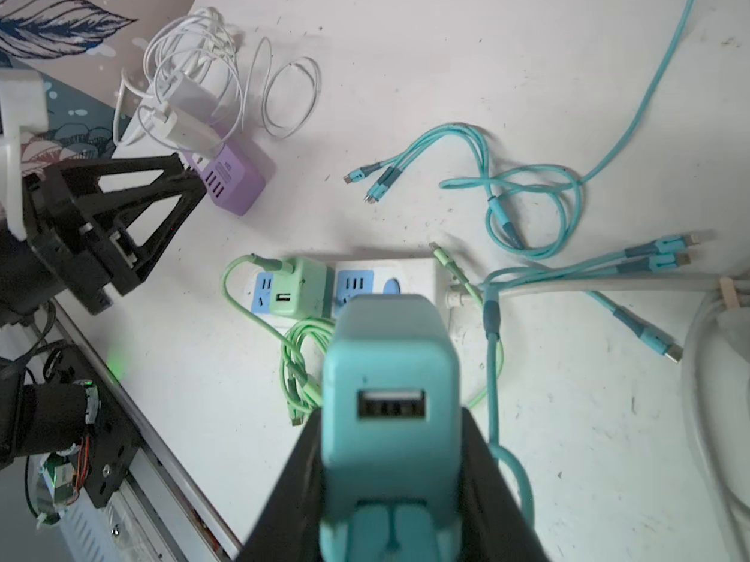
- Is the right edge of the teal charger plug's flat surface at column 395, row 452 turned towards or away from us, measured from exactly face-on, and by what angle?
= 3° away
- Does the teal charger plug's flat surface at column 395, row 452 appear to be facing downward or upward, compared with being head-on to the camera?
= down
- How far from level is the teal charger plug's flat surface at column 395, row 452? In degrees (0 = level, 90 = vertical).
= 35°
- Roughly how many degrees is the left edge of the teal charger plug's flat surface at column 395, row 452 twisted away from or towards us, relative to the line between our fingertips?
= 1° towards
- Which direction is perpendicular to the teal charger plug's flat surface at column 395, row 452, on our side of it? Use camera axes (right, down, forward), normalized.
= [0.00, 0.13, -0.99]
